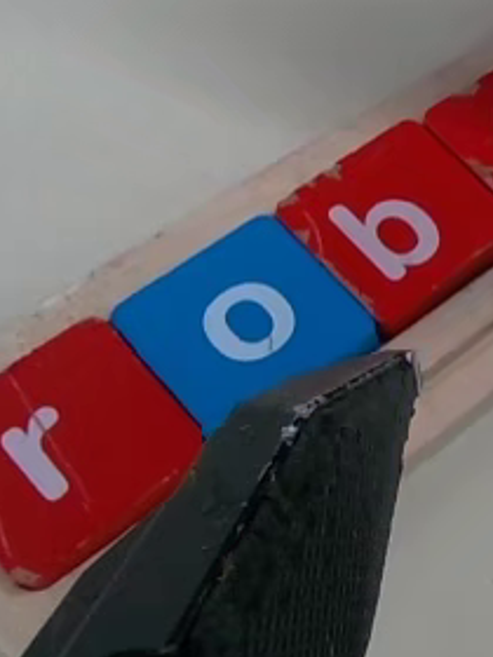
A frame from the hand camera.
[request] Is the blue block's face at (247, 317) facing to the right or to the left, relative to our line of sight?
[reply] To the left
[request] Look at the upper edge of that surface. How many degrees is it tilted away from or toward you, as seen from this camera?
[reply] 25 degrees away from me
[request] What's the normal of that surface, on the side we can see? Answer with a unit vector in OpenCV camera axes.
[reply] [-0.17, -0.41, -0.90]
